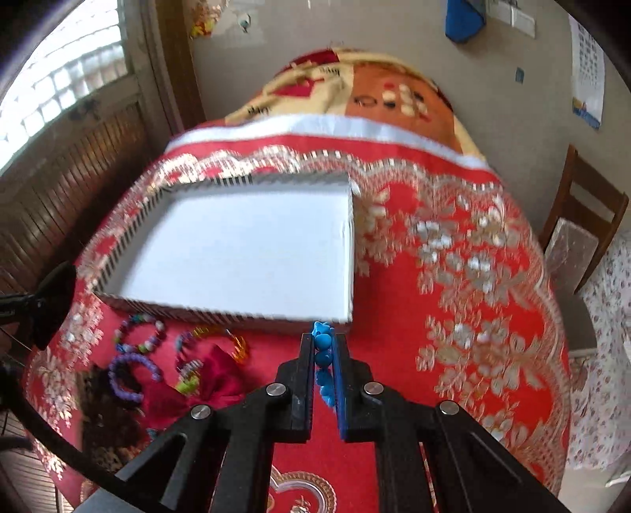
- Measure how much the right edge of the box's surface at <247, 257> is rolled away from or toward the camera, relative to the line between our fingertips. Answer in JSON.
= {"direction": "toward", "degrees": 3}
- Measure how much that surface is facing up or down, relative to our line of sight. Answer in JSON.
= {"direction": "up", "degrees": 41}
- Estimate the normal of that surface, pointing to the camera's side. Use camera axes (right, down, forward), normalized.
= [-0.05, -0.64, -0.77]
